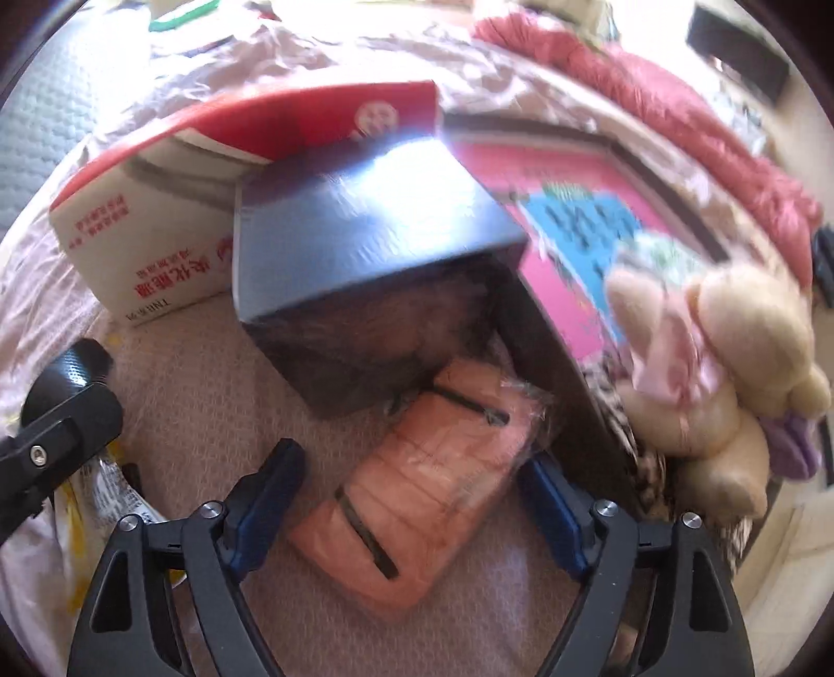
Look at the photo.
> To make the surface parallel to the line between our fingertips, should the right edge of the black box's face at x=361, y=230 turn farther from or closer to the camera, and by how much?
0 degrees
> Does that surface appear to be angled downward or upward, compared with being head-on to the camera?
upward
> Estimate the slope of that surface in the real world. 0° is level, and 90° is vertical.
3 degrees
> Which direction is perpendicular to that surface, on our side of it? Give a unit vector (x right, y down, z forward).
x=0.03, y=-0.51, z=-0.86
